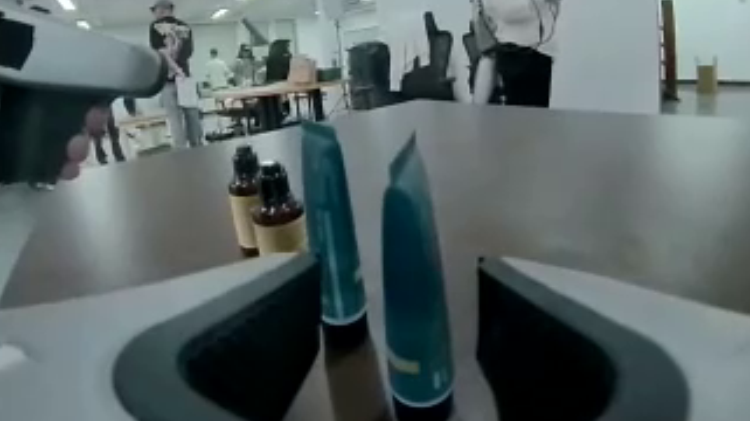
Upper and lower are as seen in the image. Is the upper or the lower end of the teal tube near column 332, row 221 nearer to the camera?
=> upper
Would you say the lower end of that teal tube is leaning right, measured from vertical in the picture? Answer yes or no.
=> yes
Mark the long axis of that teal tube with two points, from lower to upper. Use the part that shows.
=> column 352, row 323 and column 316, row 123
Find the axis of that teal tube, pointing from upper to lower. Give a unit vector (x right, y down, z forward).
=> [0.14, 0.91, 0.39]
